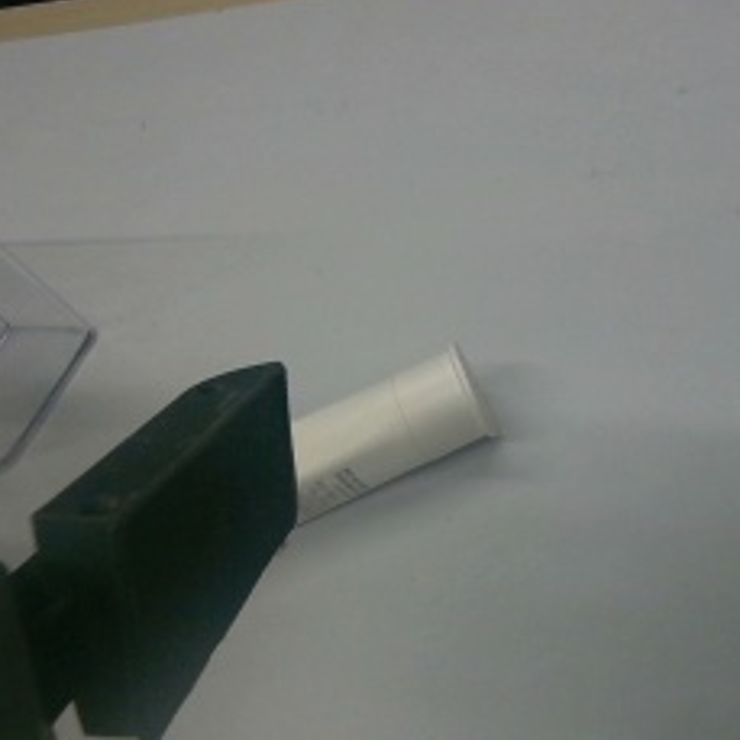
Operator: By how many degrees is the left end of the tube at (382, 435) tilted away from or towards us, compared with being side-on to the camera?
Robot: 15° away.
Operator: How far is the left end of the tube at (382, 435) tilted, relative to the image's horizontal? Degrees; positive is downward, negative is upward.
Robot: 26
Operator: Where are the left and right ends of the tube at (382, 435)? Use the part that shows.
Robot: (279, 484) and (479, 389)
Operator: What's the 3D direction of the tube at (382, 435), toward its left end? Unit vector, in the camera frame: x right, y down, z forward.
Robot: [-0.88, 0.43, 0.22]
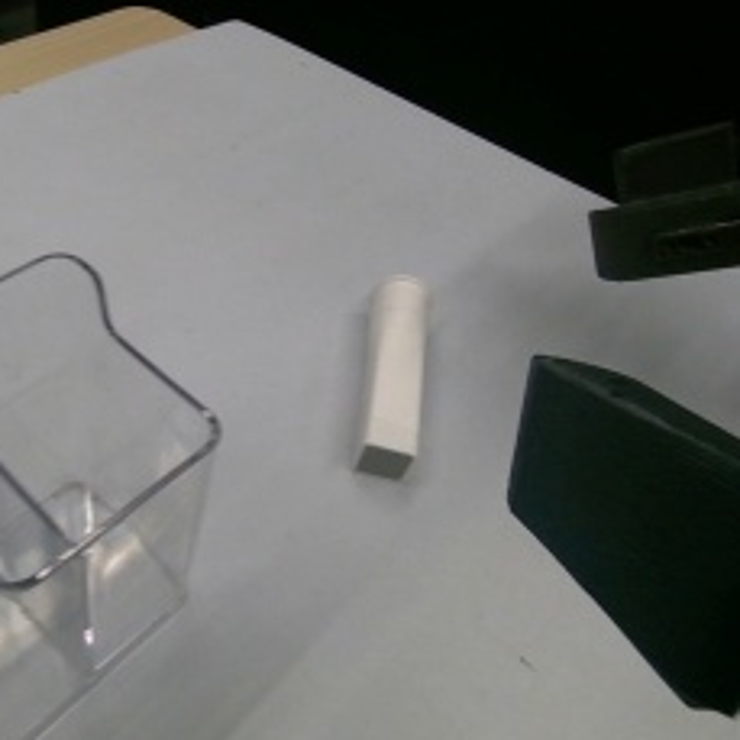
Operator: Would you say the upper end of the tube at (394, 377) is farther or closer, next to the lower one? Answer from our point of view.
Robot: Farther.
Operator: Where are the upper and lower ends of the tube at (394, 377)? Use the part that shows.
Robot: (400, 275) and (389, 478)
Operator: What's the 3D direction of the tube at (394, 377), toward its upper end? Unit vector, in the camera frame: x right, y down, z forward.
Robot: [0.06, -0.77, 0.64]
